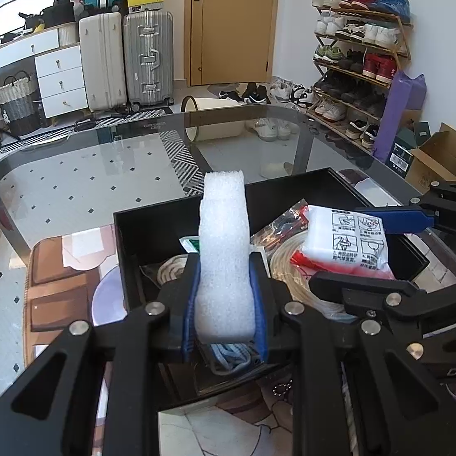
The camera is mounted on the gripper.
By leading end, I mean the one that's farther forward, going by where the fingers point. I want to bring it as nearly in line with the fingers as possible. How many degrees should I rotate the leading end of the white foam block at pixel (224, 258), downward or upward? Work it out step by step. Ends: upper (223, 171); lower (224, 343)
Axis, lower to upper (right, down, forward): [-0.01, -0.86, 0.50]
Fingers: [-0.02, -0.39, 0.92]
Result: Turn it 37° down.
